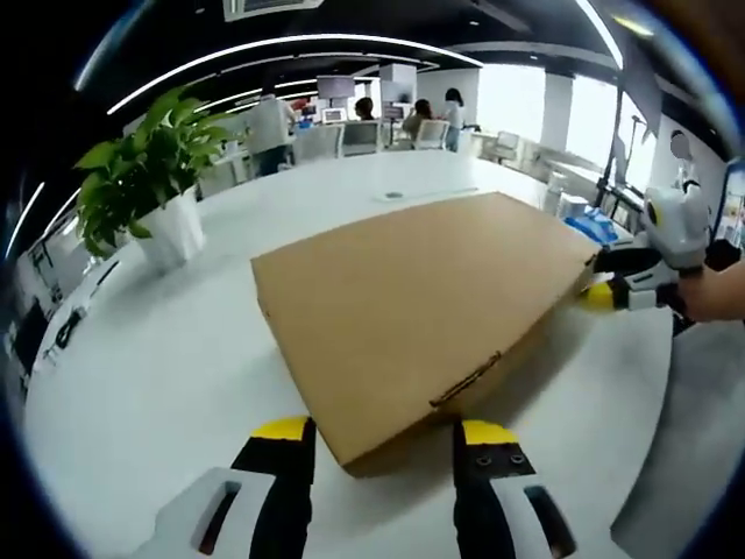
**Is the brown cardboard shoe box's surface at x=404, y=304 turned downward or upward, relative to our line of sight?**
up

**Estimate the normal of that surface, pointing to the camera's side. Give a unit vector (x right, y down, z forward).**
[-0.05, -0.76, -0.65]

